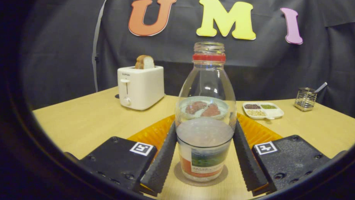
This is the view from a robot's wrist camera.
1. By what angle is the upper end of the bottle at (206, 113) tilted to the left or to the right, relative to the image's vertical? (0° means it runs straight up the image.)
to the right by 5 degrees
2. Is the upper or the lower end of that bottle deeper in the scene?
the lower end
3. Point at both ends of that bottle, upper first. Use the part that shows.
(211, 42) and (199, 181)
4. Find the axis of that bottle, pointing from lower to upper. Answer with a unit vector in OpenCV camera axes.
(0.07, -0.99, -0.16)
